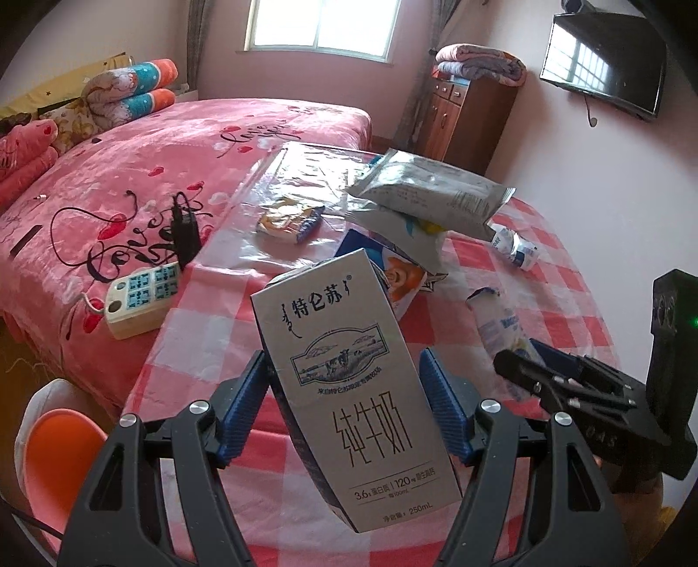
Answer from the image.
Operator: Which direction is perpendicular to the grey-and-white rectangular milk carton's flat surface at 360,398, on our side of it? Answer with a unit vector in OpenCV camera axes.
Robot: [-0.03, -0.19, -0.98]
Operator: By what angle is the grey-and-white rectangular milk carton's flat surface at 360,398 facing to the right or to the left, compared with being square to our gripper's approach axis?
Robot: Left by 4°.
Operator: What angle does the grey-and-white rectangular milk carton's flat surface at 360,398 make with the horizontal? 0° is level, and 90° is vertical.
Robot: 33°.
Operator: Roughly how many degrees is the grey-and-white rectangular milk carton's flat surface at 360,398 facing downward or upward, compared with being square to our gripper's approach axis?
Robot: Up by 26°.
